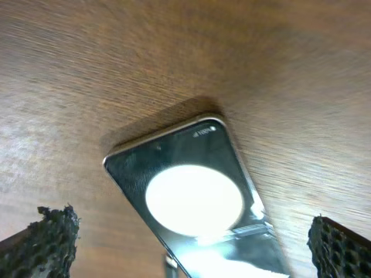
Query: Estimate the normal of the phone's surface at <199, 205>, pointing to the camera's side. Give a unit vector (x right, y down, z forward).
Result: [-0.11, 0.50, -0.86]
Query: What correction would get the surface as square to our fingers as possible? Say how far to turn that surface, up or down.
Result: Turn it 4 deg up
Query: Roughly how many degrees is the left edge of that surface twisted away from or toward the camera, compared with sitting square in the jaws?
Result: 3 deg away from the camera
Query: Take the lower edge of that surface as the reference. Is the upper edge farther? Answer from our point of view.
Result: No
